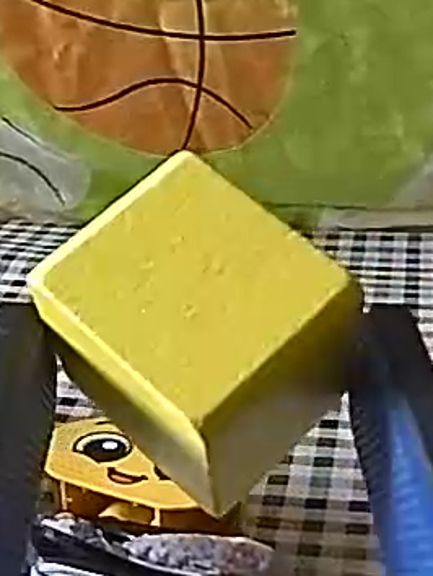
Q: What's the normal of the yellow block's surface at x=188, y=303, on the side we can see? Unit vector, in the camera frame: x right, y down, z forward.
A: [-0.04, -0.47, -0.88]
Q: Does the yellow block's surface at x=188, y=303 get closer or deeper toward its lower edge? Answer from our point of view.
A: closer
